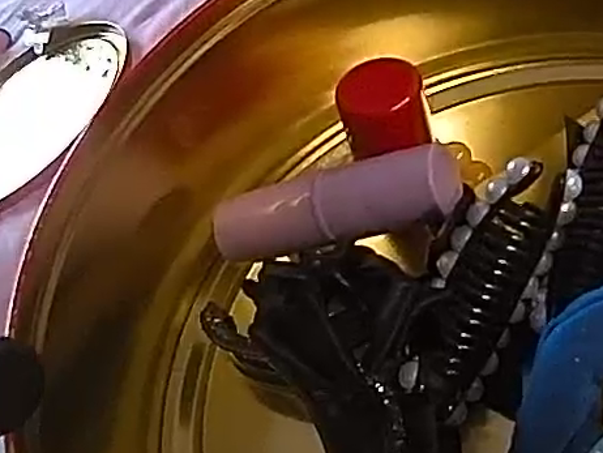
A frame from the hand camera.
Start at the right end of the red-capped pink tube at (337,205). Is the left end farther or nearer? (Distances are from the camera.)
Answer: farther
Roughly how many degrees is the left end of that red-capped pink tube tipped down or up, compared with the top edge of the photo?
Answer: down by 14 deg
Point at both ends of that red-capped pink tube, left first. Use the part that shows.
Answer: (215,237) and (460,176)
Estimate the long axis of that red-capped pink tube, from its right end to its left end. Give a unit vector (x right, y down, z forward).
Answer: x=-0.84, y=0.20, z=0.50
